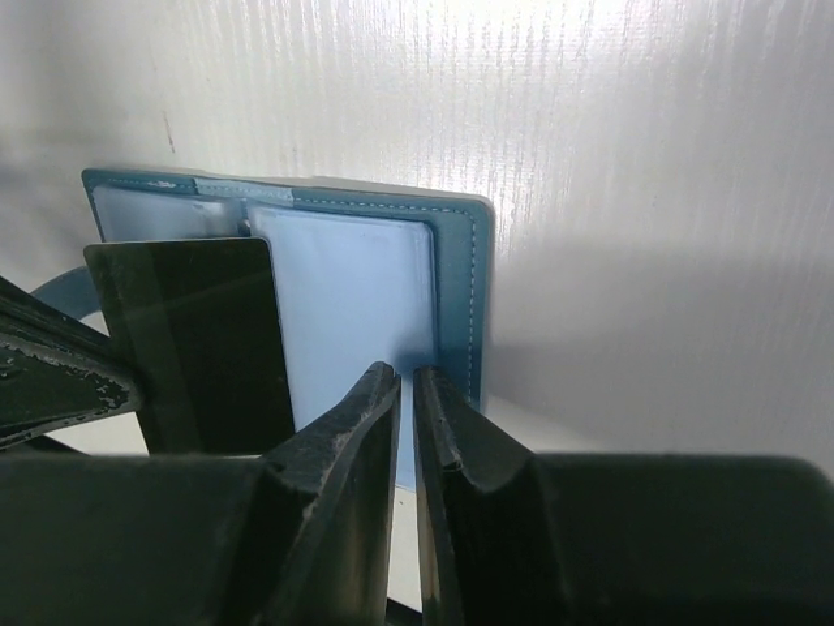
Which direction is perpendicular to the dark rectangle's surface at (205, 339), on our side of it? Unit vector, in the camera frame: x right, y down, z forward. (0.17, 0.40, -0.90)
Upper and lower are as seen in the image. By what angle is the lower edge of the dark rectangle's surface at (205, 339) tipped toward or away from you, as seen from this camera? 27 deg away.
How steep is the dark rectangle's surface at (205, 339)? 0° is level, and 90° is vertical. 35 deg.
